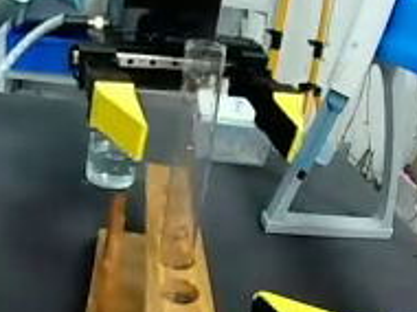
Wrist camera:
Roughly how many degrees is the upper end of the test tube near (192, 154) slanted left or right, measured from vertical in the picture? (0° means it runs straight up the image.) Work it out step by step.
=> Ends: upper (206, 40); lower (173, 267)
Result: 8° right
